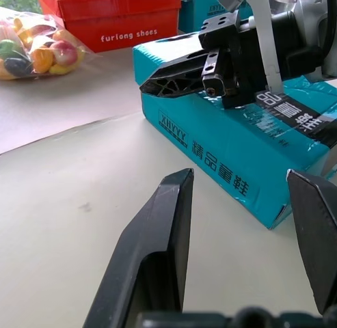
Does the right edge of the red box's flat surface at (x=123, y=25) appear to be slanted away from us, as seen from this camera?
yep
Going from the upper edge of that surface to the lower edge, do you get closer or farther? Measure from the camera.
farther
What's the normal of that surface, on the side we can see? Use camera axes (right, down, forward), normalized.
[0.49, 0.65, -0.57]
